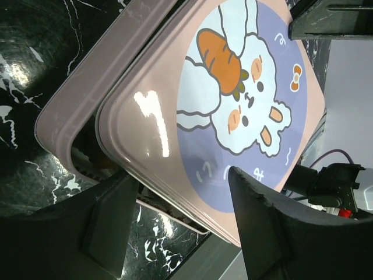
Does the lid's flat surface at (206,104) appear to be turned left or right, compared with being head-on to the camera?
Right
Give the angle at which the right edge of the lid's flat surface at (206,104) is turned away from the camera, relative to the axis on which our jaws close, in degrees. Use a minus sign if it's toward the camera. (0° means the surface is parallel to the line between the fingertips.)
41
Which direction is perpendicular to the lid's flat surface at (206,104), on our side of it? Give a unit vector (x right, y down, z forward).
[0.66, 0.12, -0.75]
